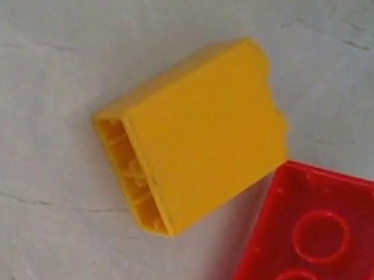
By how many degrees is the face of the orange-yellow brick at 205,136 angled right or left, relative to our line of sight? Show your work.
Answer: Normal (right, down, forward): x=0.56, y=0.01, z=-0.83
Result: 36 degrees right
